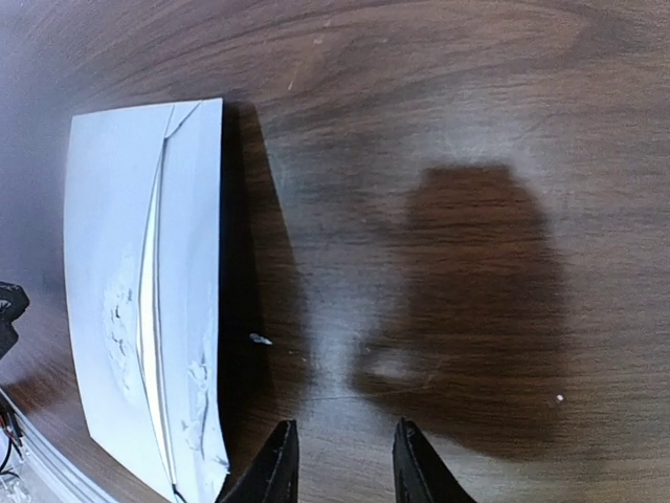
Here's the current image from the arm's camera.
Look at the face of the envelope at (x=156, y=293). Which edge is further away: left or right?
left
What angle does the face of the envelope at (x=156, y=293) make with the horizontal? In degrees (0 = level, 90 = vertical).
1°
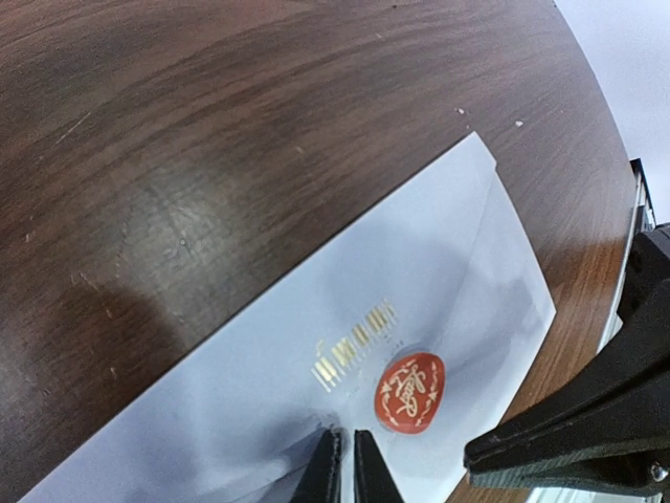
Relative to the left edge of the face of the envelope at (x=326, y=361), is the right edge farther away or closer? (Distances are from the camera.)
farther away
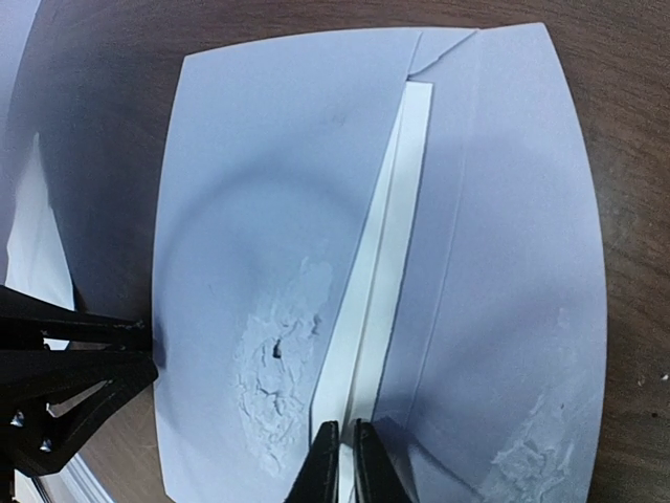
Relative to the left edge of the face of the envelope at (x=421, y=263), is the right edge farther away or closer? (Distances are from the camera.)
closer
